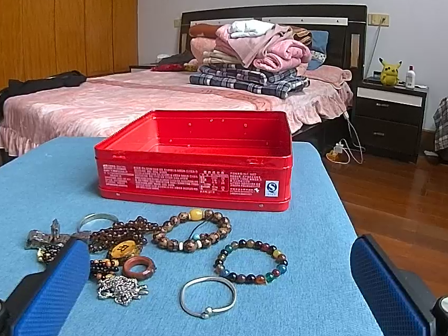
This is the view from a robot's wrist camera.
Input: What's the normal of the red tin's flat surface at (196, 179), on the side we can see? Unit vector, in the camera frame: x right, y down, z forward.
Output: (-0.14, 0.35, -0.93)
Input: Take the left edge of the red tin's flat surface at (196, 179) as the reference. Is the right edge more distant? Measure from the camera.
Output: nope
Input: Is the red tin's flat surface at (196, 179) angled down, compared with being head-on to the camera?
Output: yep
